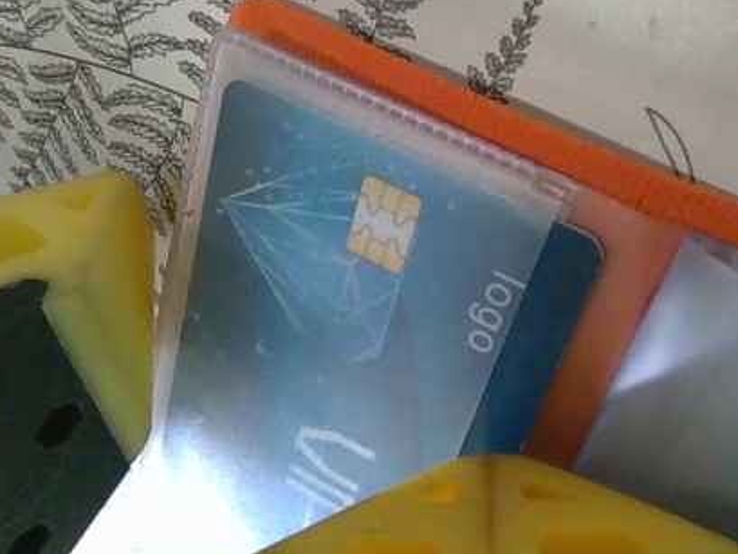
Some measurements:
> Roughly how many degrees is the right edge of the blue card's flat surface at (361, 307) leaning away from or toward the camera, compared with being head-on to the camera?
toward by 37 degrees
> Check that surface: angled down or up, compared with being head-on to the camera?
down
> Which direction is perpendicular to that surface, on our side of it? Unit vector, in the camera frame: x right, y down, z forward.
x=-0.57, y=0.28, z=-0.77
